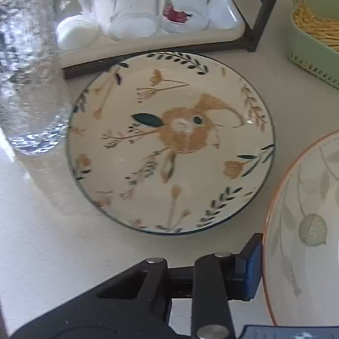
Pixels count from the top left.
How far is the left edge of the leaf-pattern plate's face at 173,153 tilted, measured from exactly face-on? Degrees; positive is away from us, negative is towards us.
-3

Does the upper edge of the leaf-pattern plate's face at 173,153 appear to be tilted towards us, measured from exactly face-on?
No.

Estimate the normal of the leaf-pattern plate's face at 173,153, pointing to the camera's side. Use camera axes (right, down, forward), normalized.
x=0.03, y=-0.46, z=-0.89

